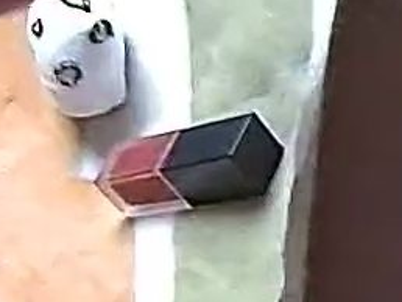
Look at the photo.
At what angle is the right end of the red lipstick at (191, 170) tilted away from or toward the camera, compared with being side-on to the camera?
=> 46° toward the camera.
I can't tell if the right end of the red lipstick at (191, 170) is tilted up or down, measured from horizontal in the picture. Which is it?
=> Up.
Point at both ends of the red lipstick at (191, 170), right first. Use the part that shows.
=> (285, 151) and (99, 190)
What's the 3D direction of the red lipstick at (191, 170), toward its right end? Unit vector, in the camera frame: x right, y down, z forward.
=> (0.70, -0.14, -0.70)
